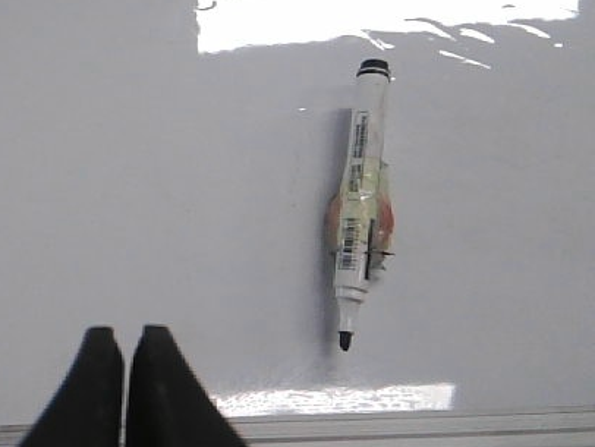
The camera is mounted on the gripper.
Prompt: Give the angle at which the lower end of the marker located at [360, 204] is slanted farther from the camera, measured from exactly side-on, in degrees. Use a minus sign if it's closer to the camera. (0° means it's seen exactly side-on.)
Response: -16

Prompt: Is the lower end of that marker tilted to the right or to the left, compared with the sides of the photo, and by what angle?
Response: 6° to the left

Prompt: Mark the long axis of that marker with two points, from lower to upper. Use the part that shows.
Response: [346, 350] and [375, 60]

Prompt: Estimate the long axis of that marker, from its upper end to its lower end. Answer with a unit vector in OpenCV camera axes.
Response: [-0.12, 0.97, -0.23]

